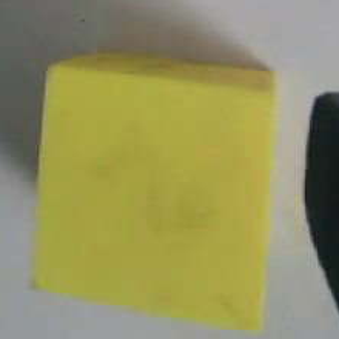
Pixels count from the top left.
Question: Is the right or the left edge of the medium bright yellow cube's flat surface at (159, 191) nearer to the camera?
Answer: Right.

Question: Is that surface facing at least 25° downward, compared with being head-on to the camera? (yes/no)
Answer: No.

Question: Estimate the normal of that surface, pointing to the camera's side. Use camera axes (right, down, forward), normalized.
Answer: [-0.13, 0.22, -0.97]

